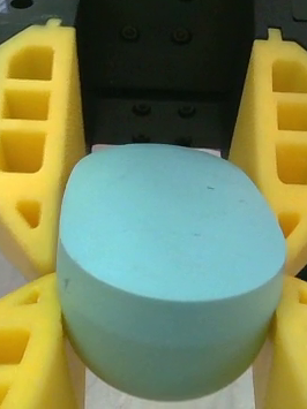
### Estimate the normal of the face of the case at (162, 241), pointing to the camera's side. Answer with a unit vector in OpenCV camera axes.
(0.06, -0.79, -0.62)

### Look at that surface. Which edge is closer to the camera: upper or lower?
lower

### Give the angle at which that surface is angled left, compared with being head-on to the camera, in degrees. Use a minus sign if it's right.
-6

